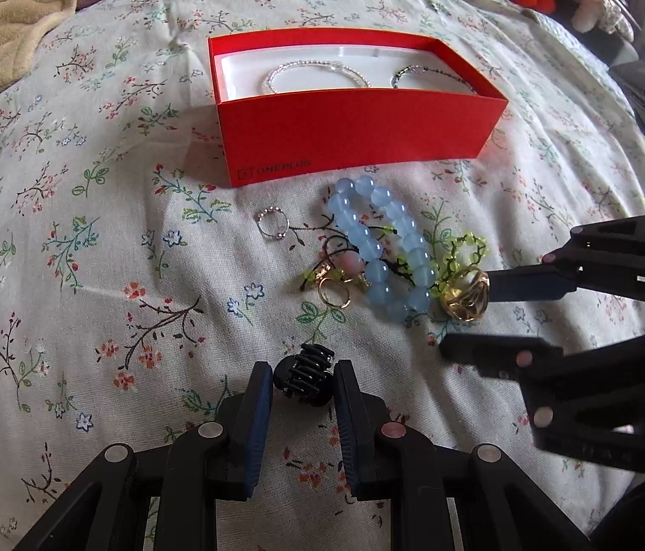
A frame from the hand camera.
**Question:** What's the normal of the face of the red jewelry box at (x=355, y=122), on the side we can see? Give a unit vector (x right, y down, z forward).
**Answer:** x=0.29, y=0.87, z=-0.41

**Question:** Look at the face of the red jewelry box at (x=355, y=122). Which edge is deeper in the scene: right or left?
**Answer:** right

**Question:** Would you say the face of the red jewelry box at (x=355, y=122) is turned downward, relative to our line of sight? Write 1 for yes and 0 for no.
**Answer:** 1

